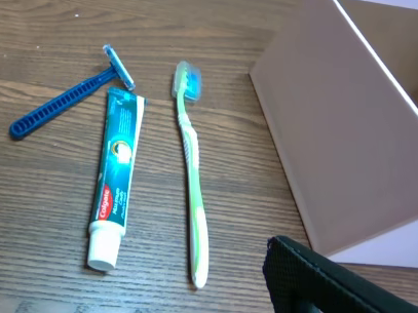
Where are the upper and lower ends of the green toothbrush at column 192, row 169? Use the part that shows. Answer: column 180, row 61 and column 204, row 288
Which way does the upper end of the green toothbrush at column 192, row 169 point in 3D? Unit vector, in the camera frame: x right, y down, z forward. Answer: x=-0.11, y=-0.83, z=0.55
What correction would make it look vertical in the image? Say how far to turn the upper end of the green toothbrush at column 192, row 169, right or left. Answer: turn it 6° right
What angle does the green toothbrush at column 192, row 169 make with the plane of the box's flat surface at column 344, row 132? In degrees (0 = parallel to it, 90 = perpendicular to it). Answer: 3°
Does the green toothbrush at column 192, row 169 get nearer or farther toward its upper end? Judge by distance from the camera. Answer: farther
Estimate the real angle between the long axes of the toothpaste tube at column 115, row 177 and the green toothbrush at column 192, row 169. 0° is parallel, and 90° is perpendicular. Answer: 6°
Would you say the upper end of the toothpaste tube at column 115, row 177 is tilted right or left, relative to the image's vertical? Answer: right
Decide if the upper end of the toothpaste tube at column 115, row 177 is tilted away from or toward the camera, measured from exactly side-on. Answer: away
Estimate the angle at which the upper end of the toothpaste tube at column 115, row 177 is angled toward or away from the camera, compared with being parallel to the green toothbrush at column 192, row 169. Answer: 3° away
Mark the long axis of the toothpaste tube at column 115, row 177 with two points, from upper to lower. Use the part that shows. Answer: column 128, row 89 and column 101, row 270
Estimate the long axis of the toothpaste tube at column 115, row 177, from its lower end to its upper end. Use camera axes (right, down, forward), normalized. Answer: x=-0.05, y=-0.79, z=0.61
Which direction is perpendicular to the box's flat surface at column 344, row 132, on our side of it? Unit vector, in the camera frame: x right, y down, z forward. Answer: x=-0.90, y=-0.10, z=-0.42
